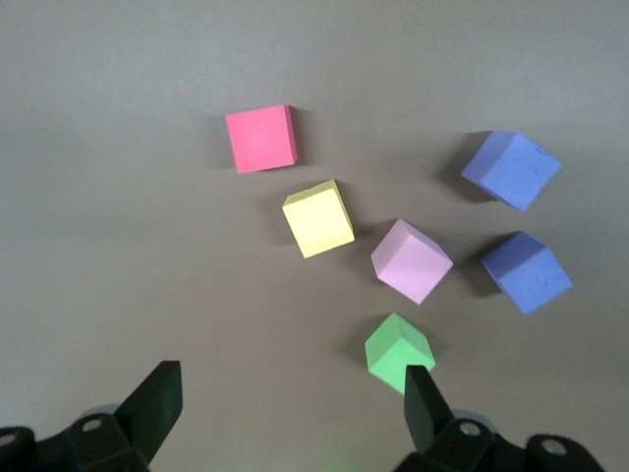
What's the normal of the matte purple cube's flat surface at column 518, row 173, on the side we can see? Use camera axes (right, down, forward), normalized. x=-0.05, y=0.32, z=-0.95
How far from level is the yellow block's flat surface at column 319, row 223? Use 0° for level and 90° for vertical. 1 degree
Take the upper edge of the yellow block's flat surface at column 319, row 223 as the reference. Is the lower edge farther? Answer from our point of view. yep
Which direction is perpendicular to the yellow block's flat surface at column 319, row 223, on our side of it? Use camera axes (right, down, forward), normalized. x=-0.04, y=0.28, z=-0.96
